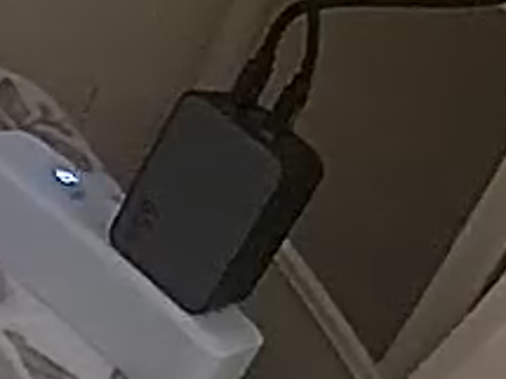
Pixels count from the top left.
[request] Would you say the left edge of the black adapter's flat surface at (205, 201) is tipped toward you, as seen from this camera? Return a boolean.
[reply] False
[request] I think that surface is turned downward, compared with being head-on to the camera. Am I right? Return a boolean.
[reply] True
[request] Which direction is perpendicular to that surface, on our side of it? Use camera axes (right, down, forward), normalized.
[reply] (-0.35, 0.13, -0.93)
